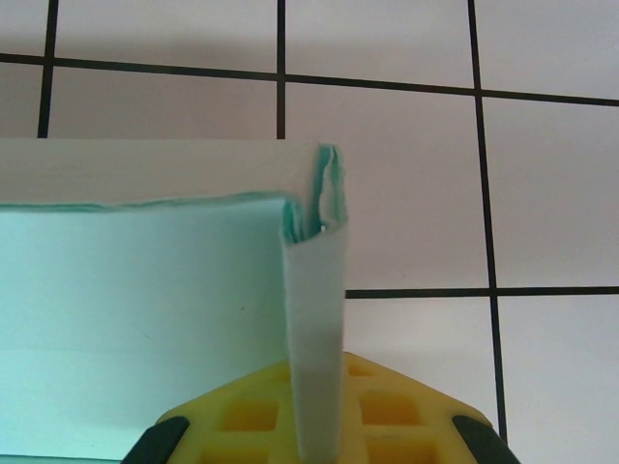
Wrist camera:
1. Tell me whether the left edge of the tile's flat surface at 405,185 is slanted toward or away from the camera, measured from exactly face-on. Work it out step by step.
Normal (right, down, forward): [0.15, -0.14, -0.98]
Result: Toward.
